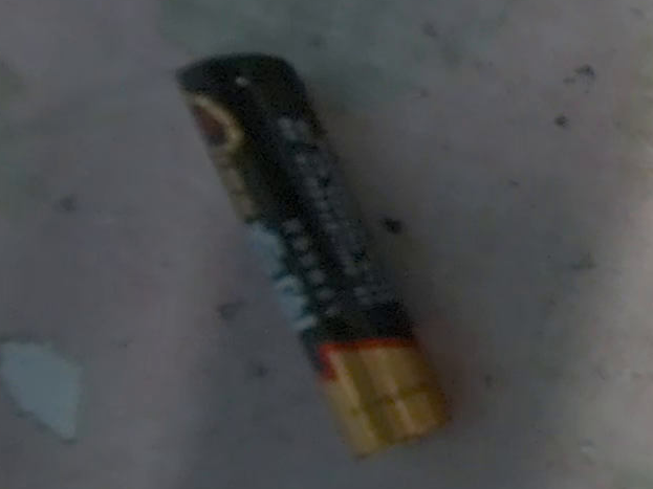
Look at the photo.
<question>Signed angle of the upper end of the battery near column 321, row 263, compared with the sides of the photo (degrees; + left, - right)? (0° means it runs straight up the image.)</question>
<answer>24</answer>
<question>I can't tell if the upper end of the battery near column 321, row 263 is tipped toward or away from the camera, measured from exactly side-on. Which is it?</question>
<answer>Away</answer>
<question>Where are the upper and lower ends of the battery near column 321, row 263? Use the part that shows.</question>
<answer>column 226, row 55 and column 402, row 444</answer>
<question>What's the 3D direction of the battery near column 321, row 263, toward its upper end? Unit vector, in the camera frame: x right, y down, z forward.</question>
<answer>x=-0.31, y=-0.93, z=0.20</answer>
